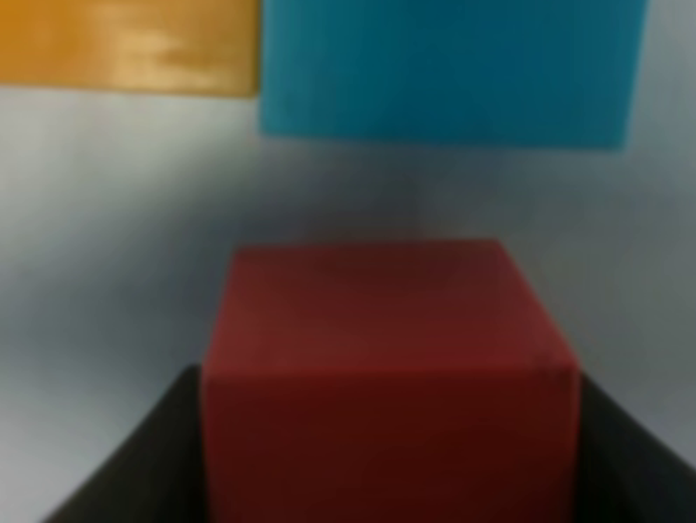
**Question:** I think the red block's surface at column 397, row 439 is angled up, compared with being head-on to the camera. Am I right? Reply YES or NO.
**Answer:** NO

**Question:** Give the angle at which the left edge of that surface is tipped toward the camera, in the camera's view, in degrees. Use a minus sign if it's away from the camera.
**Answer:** 8

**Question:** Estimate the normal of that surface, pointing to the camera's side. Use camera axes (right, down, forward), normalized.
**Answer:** x=0.06, y=0.29, z=-0.95

